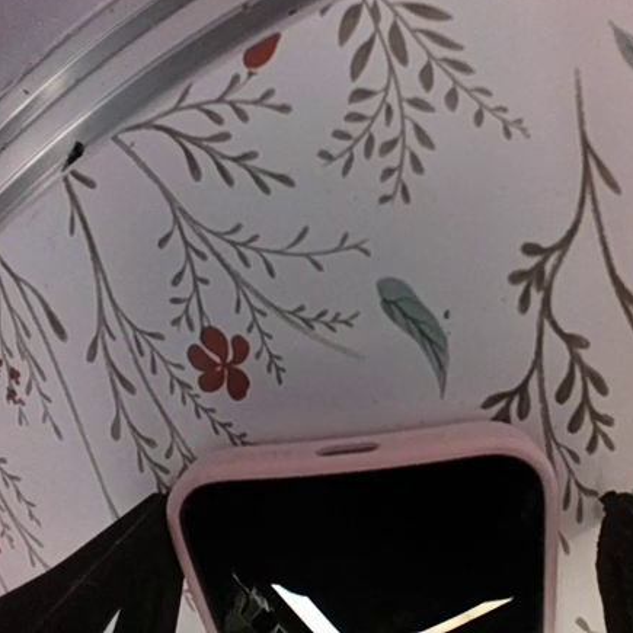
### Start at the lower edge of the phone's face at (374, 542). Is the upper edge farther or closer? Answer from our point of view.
Closer.

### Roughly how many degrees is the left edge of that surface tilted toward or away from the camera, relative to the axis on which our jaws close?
1° toward.

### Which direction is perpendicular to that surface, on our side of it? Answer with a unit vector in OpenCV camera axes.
[-0.12, 0.15, -0.98]

